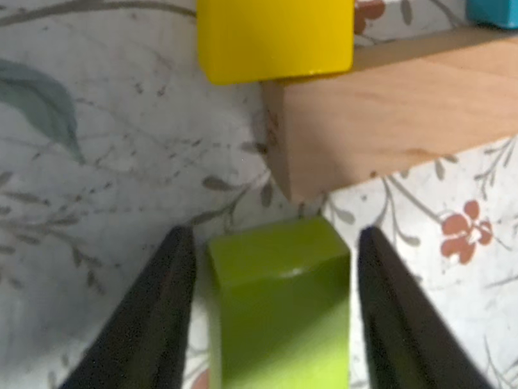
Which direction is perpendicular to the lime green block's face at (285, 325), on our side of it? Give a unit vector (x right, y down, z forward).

[0.29, 0.46, -0.84]

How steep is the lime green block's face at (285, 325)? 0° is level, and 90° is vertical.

1 degree

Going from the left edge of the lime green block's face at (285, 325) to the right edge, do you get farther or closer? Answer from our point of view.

farther

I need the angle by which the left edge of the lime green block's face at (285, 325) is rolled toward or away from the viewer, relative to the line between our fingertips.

19 degrees toward

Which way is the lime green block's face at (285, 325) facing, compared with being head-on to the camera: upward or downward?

down

